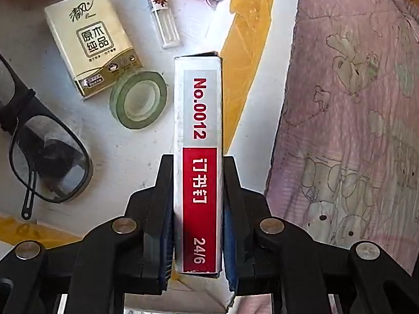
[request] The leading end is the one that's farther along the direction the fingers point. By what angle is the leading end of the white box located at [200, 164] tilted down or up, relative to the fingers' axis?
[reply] Up by 65 degrees.
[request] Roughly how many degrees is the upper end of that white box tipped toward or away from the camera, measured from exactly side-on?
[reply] Toward by 6 degrees.
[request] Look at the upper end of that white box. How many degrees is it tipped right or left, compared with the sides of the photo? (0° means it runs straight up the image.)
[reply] Right by 1 degree.
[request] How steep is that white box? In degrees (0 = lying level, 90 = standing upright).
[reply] 4 degrees.
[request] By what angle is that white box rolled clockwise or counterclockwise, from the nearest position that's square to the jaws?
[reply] Clockwise by 1 degree.
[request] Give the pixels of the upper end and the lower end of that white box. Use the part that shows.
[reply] [201, 53] and [197, 274]
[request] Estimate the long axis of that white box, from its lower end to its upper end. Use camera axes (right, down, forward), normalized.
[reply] x=0.01, y=-1.00, z=-0.07
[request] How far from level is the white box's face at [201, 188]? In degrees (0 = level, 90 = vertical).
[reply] 32 degrees.
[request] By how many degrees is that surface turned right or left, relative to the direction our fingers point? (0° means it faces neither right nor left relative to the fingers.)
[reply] Left by 3 degrees.
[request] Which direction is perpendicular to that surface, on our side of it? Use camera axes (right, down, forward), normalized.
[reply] x=0.01, y=0.07, z=-1.00
